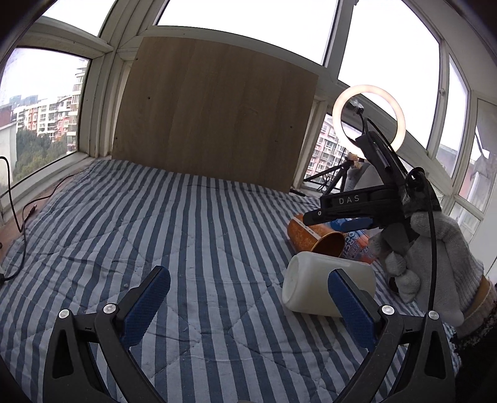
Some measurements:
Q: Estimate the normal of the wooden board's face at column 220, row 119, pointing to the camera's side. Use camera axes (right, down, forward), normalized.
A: (0.20, 0.32, -0.93)
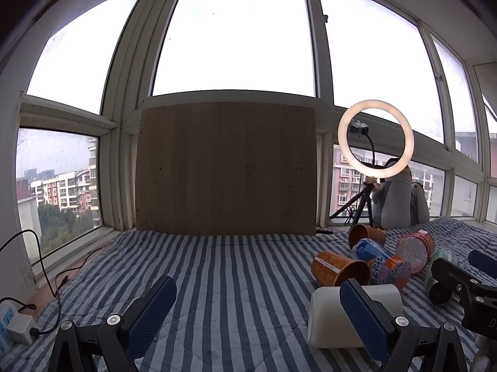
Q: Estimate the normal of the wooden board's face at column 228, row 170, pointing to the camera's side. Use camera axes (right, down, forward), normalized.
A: (0.06, -0.05, -1.00)
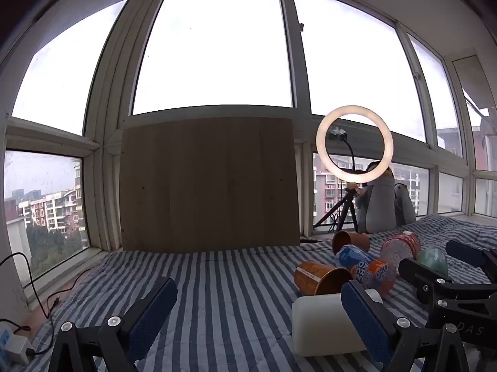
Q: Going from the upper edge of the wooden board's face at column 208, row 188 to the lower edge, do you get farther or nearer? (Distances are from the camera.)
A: nearer
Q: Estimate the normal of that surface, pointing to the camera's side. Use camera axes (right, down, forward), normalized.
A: (0.13, -0.15, -0.98)
